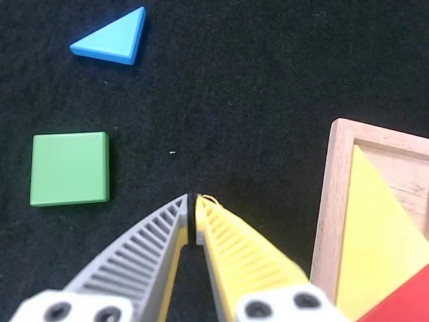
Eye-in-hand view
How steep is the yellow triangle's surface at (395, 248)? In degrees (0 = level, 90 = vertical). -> 5 degrees
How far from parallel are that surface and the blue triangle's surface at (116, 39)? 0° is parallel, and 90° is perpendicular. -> 5 degrees
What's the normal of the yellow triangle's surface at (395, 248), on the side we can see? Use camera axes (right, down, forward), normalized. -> [0.00, -0.25, -0.97]
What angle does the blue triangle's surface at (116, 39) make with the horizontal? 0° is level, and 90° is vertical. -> 3 degrees
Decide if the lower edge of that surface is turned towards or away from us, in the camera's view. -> towards
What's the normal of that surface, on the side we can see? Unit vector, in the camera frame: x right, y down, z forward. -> [0.09, -0.26, -0.96]
